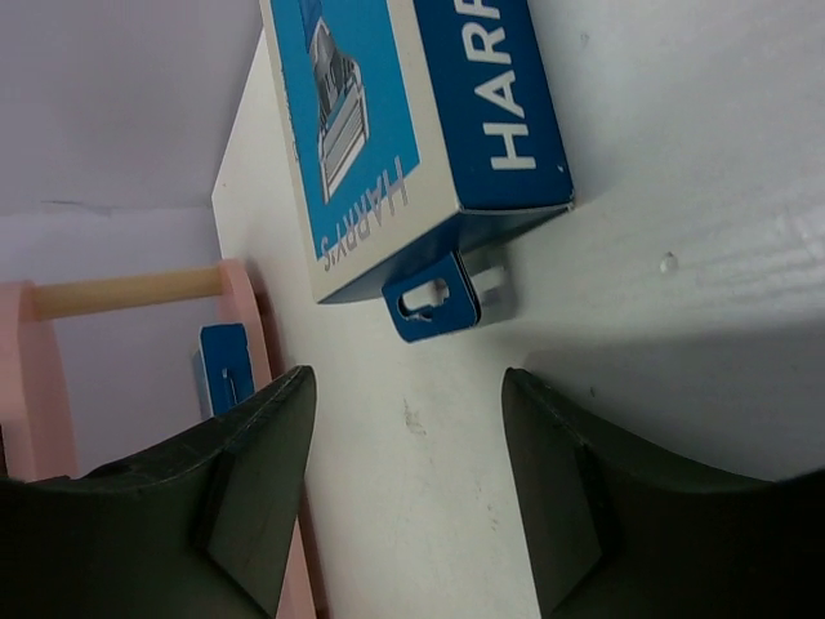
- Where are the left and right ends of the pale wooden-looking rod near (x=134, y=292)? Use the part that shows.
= (x=34, y=304) and (x=221, y=281)
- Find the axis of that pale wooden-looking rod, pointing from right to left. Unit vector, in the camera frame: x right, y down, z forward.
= x=-0.83, y=0.15, z=-0.53
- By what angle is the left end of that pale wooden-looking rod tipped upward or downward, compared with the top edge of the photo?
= down by 7°
